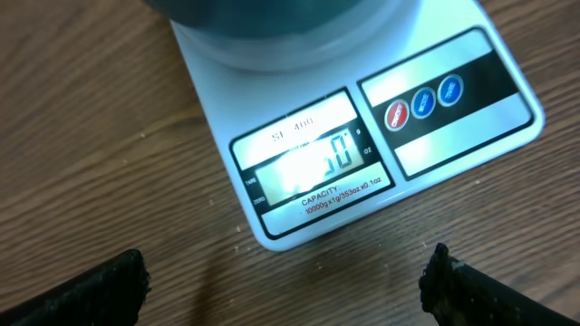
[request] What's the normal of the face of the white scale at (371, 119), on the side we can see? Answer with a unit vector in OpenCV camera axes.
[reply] x=-0.12, y=-0.12, z=-0.98
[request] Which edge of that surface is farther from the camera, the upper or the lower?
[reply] Upper.
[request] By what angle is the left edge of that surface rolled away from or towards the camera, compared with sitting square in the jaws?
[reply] 7° away.
